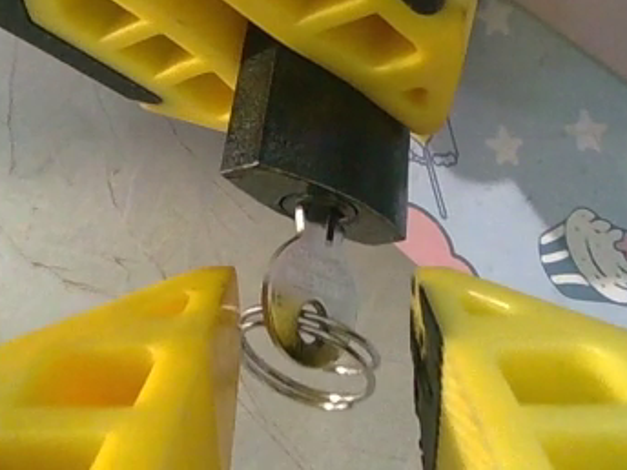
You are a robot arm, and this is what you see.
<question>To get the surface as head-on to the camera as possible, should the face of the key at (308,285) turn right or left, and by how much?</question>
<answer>turn it left by 30°</answer>
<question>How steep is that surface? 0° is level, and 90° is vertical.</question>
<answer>33°</answer>
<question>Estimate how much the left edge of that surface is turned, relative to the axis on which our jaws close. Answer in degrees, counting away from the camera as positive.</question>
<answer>-31</answer>
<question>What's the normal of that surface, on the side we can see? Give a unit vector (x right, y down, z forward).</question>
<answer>(0.50, -0.03, -0.87)</answer>
